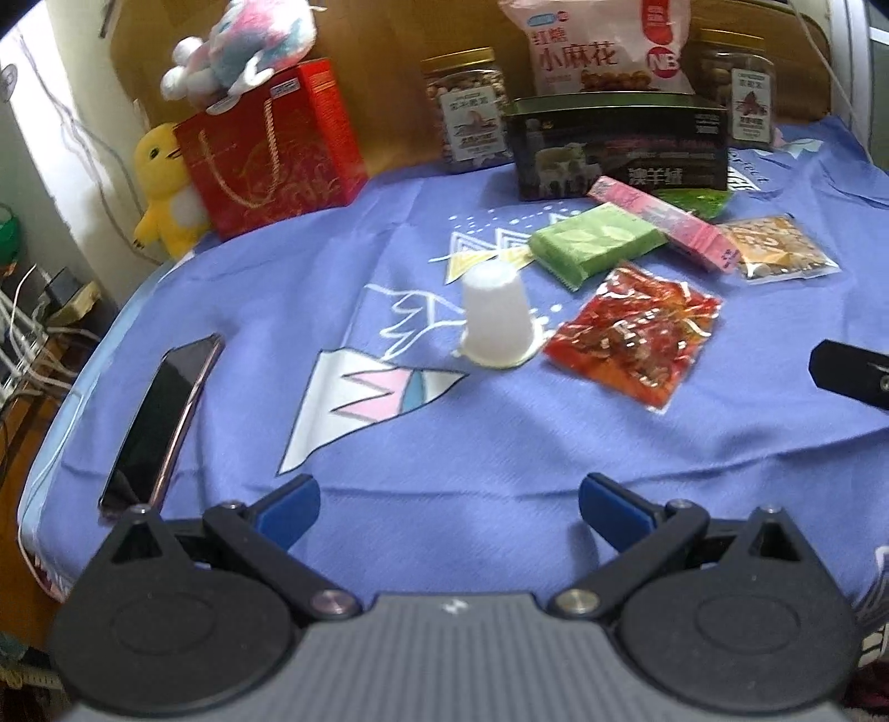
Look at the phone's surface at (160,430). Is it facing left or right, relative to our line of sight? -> Left
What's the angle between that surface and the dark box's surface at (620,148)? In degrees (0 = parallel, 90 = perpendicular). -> 85°
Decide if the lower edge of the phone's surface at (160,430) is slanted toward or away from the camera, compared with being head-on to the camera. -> Toward
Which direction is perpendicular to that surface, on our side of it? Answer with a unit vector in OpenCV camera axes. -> (-0.24, -0.68, -0.69)
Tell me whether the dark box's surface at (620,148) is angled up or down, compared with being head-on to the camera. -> Down
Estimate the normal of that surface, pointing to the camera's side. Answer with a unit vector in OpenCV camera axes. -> (-0.21, 0.67, -0.71)
